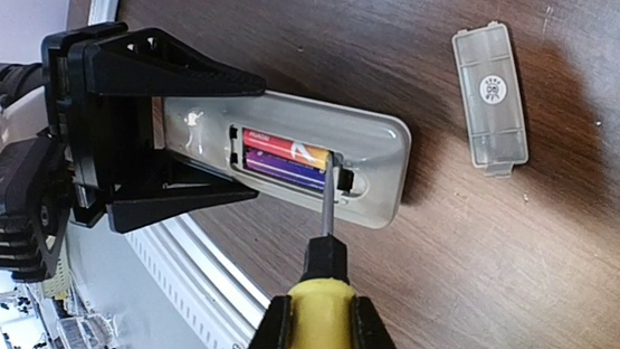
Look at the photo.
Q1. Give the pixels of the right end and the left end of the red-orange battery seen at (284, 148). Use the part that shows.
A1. (327, 160) and (241, 136)

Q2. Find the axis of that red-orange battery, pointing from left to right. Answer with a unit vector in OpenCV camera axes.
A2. (0.90, 0.27, -0.35)

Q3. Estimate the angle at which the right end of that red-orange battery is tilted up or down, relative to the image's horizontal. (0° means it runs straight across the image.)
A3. 16° down.

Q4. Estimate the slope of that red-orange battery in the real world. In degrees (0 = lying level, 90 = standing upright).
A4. 15°.

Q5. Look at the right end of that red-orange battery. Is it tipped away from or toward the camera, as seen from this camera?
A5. Toward the camera.

